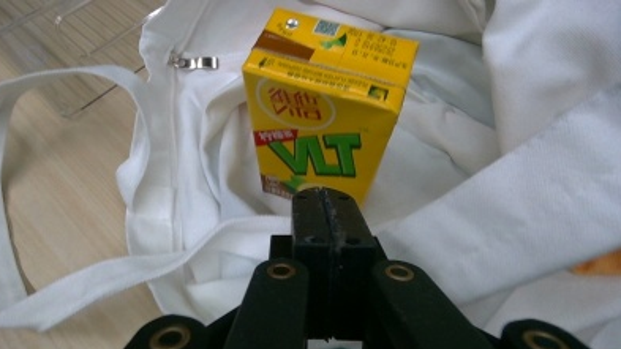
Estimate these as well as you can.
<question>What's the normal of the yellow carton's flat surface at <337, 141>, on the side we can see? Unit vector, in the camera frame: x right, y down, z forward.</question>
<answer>(-0.32, 0.81, -0.49)</answer>
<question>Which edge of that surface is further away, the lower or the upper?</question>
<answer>the lower edge</answer>
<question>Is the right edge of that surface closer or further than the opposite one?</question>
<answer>closer</answer>
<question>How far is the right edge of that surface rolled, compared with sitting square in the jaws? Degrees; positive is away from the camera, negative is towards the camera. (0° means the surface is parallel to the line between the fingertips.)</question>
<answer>-20</answer>
